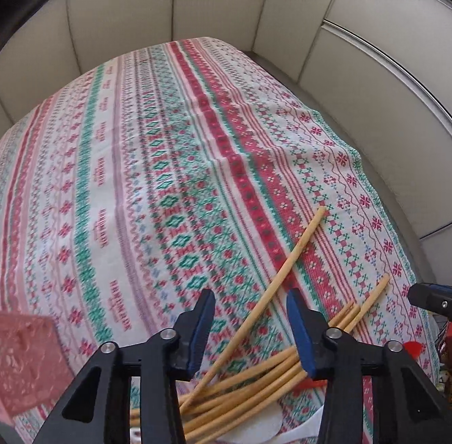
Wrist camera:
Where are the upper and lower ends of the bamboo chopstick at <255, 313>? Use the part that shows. <324, 206> and <179, 412>
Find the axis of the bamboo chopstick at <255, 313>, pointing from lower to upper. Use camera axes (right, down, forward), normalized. x=0.61, y=-0.71, z=0.35
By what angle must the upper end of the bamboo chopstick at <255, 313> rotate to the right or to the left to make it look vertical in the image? turn it left by 35 degrees
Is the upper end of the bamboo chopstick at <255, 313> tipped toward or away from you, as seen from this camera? away
